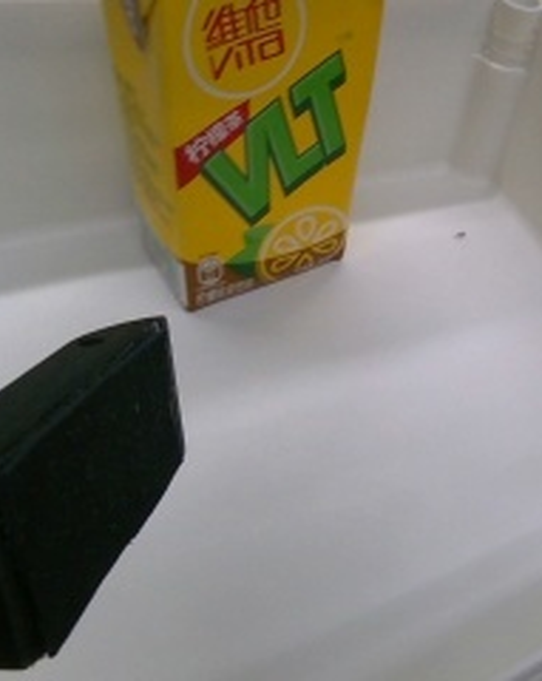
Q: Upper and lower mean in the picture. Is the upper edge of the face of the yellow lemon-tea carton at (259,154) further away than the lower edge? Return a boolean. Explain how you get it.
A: Normal (right, down, forward): [0.44, 0.70, -0.56]
Result: false
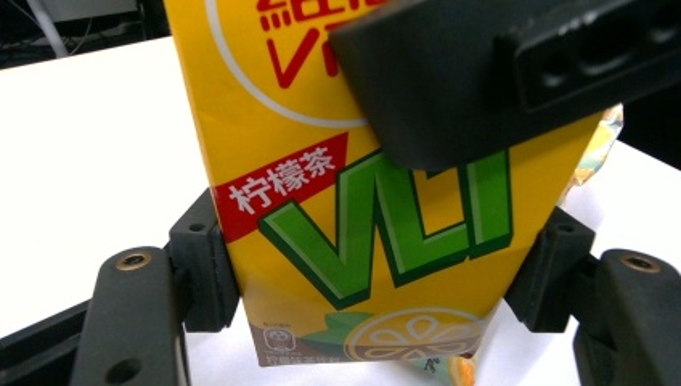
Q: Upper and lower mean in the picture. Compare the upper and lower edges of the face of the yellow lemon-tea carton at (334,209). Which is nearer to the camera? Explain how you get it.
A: Normal (right, down, forward): [0.04, 0.59, -0.80]
Result: the upper edge
